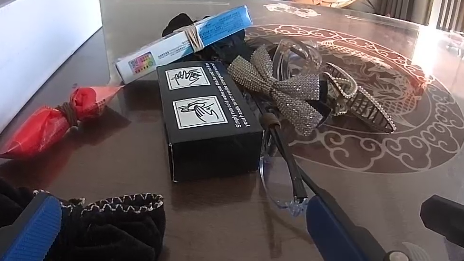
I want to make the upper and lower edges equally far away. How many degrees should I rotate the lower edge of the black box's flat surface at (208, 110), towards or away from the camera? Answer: turn it 56° away from the camera
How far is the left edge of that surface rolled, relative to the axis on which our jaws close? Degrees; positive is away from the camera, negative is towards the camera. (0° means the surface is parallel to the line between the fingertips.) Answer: 3
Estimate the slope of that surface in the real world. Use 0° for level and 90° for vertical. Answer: 2°
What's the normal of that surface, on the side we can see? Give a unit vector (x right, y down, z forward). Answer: [0.06, -0.79, -0.61]
